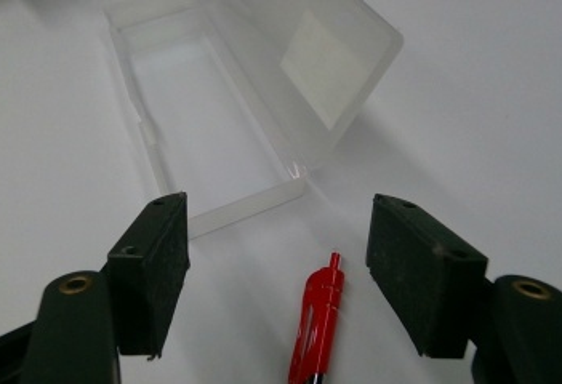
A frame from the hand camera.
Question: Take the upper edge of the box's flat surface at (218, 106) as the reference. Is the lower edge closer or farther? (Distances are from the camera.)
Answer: Closer.

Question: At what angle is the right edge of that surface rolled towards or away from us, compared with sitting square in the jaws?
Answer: 5° towards.

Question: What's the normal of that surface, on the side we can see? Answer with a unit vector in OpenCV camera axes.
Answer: (0.00, -0.54, -0.84)

